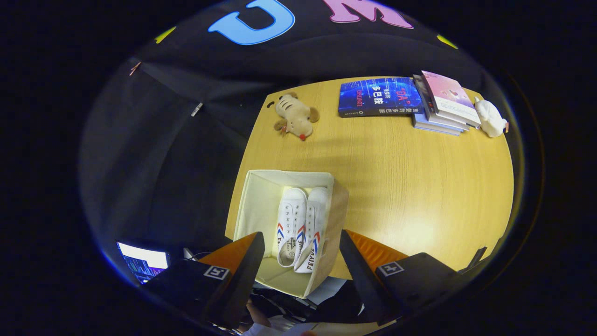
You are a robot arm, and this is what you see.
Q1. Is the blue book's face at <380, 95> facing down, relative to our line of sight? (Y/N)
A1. N

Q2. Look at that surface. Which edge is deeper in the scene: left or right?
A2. left

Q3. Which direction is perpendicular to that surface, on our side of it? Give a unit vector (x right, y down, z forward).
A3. x=-0.59, y=-0.34, z=-0.73

